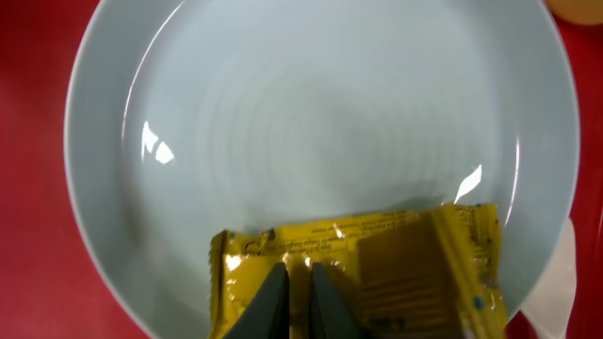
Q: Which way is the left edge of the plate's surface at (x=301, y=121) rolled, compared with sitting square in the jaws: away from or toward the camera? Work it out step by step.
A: Normal (right, down, forward): [0.15, 0.02, -0.99]
Line between the fingertips: [1.00, 0.01, 0.00]
Result: Toward the camera
